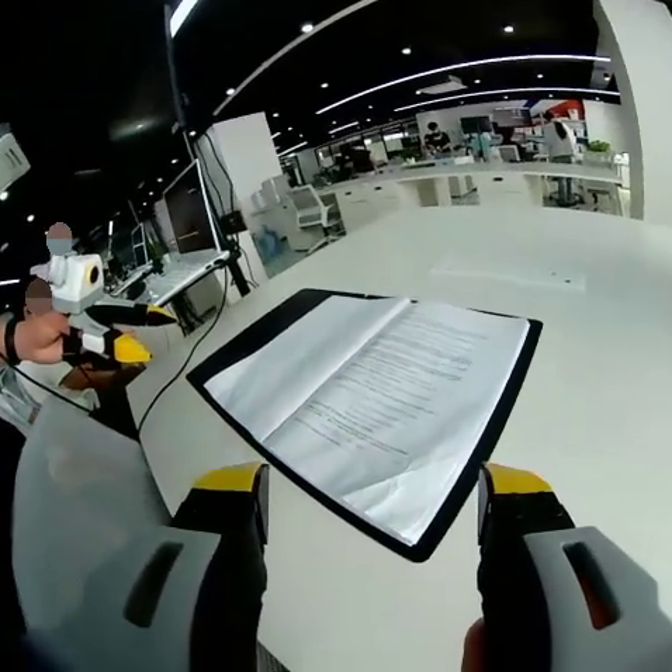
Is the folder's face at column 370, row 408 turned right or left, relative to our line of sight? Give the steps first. Normal (right, down, forward): (-0.31, -0.82, -0.48)
Result: left
